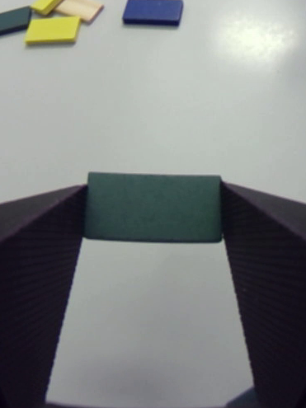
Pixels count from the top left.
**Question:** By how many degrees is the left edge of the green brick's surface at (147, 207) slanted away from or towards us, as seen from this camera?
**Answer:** Away by 3°.

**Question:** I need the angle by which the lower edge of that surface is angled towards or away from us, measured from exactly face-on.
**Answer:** Towards by 5°.

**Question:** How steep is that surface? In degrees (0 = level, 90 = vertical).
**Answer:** 10°.

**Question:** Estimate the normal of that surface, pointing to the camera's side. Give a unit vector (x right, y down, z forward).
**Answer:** x=-0.04, y=-0.10, z=-0.99

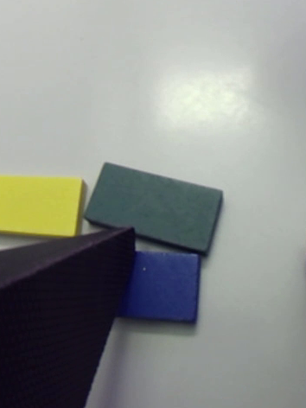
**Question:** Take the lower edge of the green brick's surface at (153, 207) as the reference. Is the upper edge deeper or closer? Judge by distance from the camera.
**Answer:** Deeper.

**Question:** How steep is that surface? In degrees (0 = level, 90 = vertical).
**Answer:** 0°.

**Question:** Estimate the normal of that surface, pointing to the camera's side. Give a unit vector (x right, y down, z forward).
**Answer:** x=-0.16, y=-0.34, z=-0.93

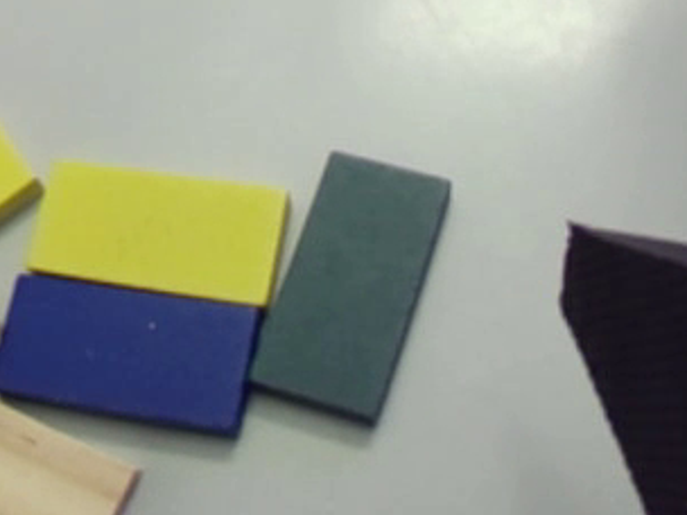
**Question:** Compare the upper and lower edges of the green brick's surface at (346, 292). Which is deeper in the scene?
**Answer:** Upper.

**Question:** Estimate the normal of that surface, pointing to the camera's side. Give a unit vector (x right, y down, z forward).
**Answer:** x=-0.02, y=-0.32, z=-0.95

